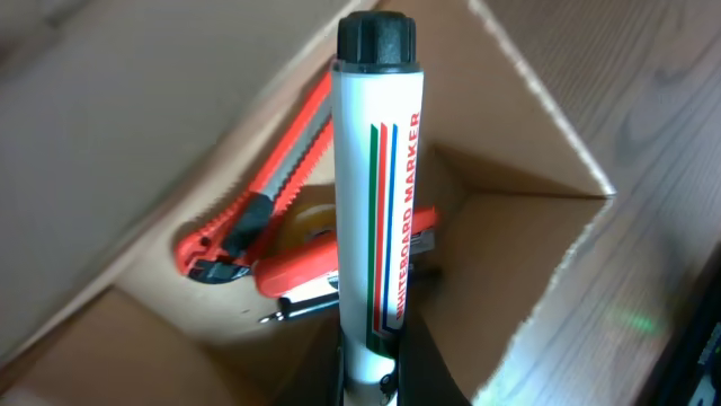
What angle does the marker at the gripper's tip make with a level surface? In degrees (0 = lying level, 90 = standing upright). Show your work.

Ends: upper x=384, y=12; lower x=365, y=405
Axis, lower to upper (right, down, forward): (0.03, -0.92, -0.39)
Up: (0.33, 0.07, -0.94)
Result: 18°

